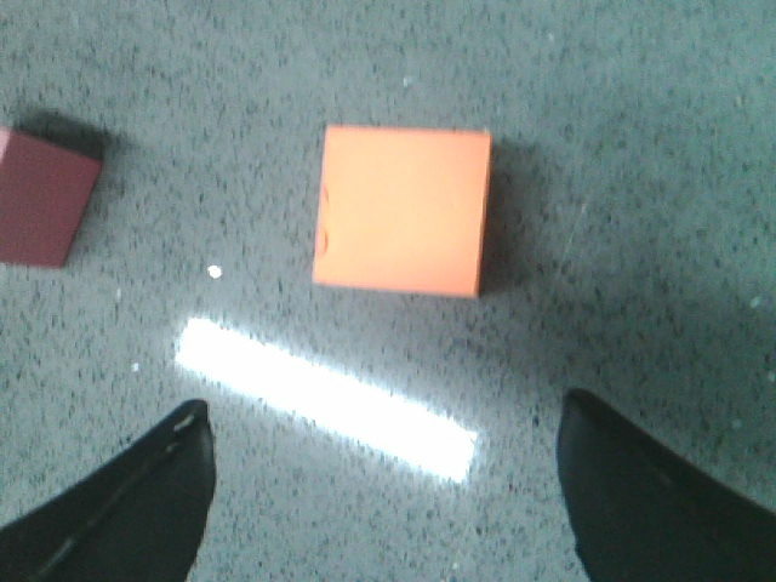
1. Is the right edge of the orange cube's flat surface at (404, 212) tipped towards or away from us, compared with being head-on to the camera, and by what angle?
Towards us by 9°
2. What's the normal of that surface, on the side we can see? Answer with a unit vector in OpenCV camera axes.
[-0.17, -0.02, -0.98]
